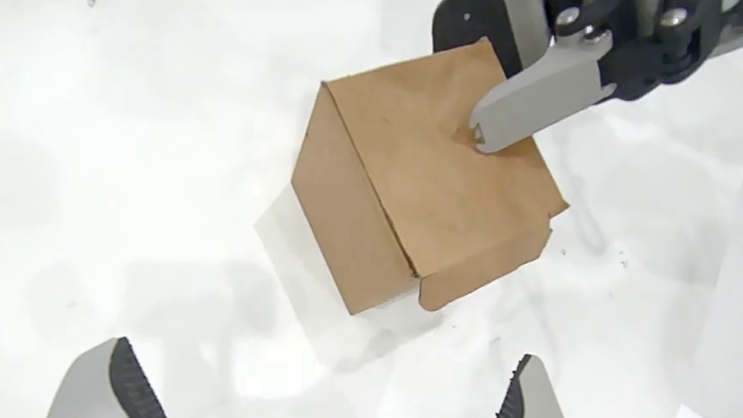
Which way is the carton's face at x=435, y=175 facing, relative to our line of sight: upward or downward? up
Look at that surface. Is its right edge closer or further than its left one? further
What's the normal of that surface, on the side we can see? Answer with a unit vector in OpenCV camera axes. [0.29, -0.42, -0.86]
